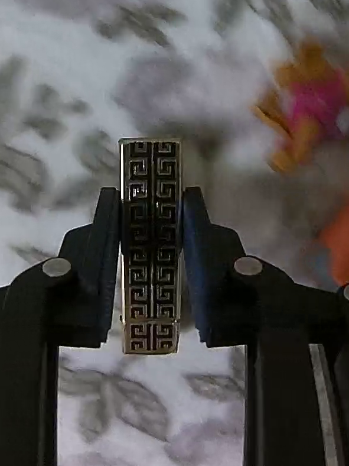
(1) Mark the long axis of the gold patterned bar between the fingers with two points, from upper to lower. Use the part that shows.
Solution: 148,139 and 153,354
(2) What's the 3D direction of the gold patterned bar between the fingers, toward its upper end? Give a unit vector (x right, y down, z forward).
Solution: [-0.01, -0.93, -0.36]
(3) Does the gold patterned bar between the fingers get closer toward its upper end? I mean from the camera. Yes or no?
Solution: Yes
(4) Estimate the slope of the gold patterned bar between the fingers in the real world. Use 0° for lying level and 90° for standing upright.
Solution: 13 deg
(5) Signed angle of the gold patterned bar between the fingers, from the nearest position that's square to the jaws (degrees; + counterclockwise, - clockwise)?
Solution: 2
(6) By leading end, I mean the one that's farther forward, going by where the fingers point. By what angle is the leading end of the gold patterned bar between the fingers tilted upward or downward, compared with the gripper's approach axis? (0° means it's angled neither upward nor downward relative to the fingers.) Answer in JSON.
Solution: {"direction": "up", "degrees": 75}
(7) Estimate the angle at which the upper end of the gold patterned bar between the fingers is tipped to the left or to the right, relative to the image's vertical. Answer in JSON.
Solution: {"direction": "left", "degrees": 1}
